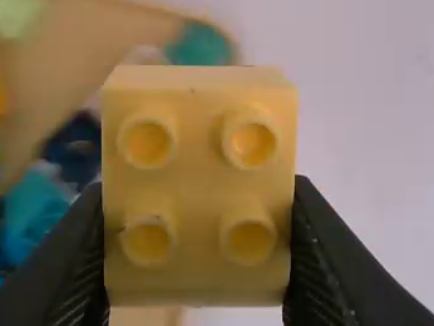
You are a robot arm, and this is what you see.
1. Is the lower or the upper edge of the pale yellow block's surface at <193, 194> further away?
the lower edge
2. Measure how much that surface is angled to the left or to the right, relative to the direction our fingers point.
0°
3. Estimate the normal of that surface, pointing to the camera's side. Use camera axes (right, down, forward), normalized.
[0.03, 0.31, -0.95]
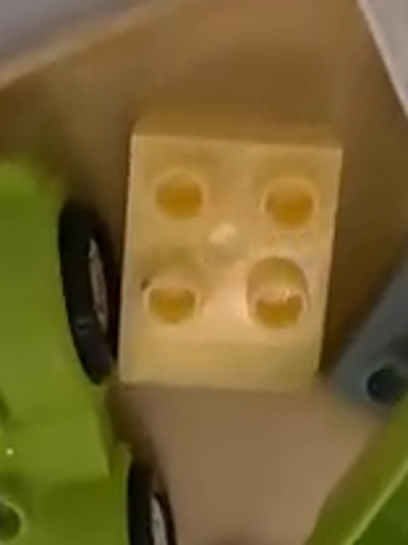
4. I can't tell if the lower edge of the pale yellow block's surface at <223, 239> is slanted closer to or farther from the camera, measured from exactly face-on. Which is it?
farther from the camera
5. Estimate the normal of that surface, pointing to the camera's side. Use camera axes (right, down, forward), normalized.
[0.01, 0.35, -0.94]
